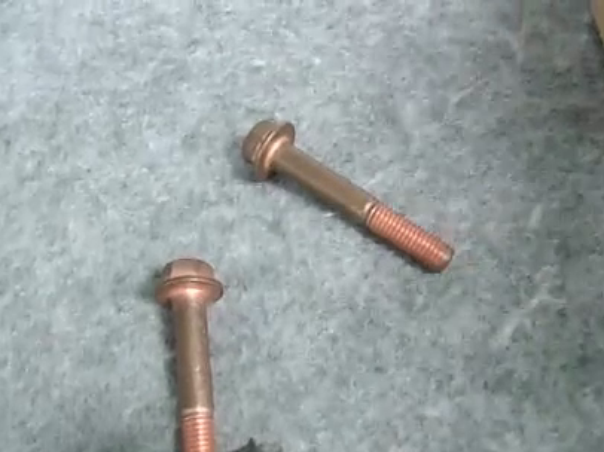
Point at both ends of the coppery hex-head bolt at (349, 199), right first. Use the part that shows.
(449, 262) and (247, 134)
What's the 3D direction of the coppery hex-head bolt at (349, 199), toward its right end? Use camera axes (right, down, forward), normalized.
(0.79, 0.51, -0.35)
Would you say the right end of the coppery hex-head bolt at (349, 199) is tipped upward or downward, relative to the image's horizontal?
Down
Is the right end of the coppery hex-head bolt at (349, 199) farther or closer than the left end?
Closer
